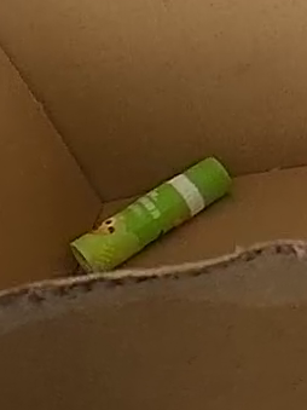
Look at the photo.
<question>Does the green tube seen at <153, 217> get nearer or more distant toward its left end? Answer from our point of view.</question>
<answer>nearer</answer>
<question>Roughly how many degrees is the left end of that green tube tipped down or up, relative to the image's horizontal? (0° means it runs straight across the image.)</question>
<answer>33° down</answer>
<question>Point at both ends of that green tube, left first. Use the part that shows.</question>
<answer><78, 265> and <228, 170></answer>
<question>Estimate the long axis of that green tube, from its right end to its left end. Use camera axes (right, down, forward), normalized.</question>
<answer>[-0.79, 0.53, -0.31]</answer>
